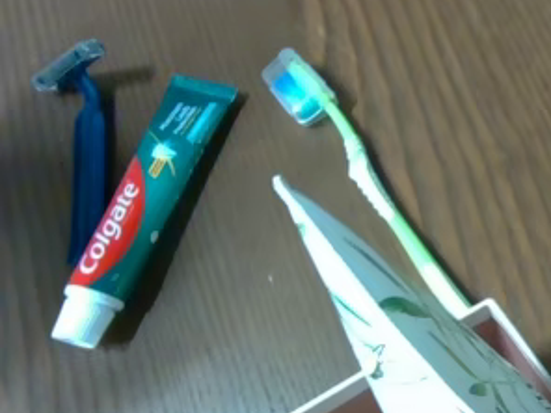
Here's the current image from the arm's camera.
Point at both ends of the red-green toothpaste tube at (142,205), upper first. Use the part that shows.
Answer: (207,73) and (73,344)
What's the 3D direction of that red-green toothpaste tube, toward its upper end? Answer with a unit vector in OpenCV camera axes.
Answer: (0.33, -0.84, 0.43)
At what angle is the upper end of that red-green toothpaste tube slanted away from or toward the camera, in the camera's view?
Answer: 22 deg away
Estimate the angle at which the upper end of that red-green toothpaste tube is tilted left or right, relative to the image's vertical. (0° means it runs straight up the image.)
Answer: 26 deg right
